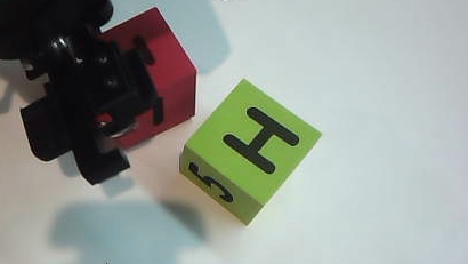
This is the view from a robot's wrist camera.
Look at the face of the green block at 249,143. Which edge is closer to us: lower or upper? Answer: the lower edge
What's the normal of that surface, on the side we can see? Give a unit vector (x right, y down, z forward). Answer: x=0.15, y=-0.37, z=-0.92
